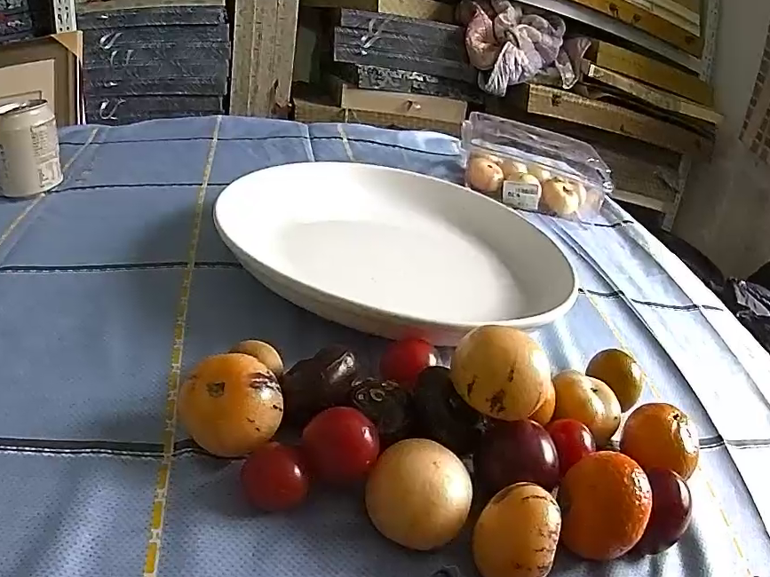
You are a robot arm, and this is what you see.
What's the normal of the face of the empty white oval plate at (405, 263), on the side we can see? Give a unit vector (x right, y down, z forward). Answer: [0.19, -0.86, -0.48]
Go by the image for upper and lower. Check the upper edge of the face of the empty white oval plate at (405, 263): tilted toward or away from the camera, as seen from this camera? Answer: Away from the camera
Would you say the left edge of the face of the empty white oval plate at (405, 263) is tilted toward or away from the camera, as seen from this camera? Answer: Toward the camera
